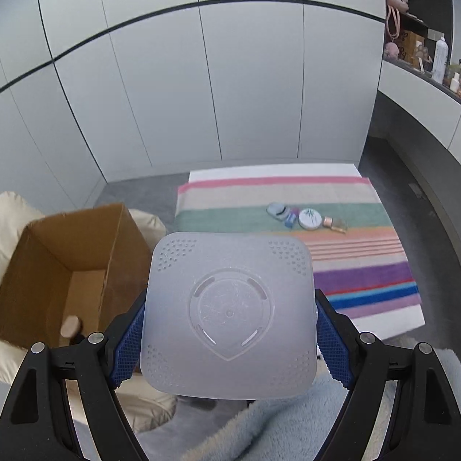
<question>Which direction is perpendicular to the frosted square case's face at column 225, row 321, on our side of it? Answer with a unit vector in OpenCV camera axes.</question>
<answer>[-0.01, -0.39, -0.92]</answer>
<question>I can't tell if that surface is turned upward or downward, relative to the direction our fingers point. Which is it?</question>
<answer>upward</answer>
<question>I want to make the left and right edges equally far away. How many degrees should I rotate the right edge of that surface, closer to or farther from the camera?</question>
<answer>turn it farther from the camera by 2 degrees</answer>
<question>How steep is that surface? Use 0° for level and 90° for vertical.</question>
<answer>15 degrees</answer>
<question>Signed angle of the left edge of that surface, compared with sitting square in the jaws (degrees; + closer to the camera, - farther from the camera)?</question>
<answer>-1</answer>
